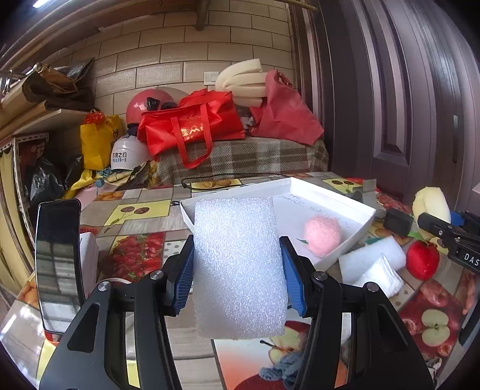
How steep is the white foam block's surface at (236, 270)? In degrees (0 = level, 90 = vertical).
33 degrees
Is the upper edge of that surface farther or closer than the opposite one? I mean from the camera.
farther
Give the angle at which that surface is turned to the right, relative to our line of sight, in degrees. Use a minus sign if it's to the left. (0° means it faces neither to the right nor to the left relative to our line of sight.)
0
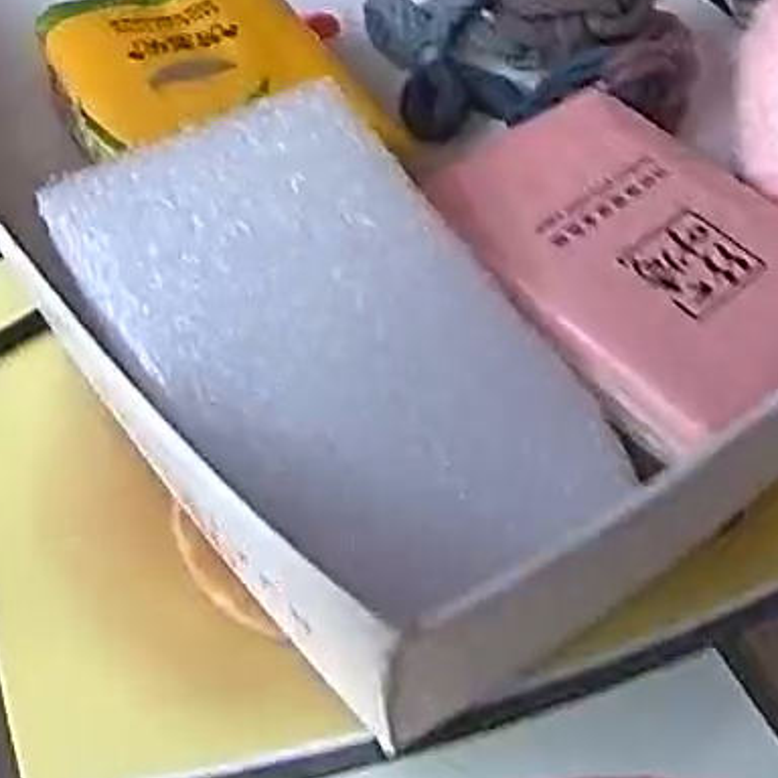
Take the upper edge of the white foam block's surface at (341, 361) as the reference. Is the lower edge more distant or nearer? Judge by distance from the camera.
nearer
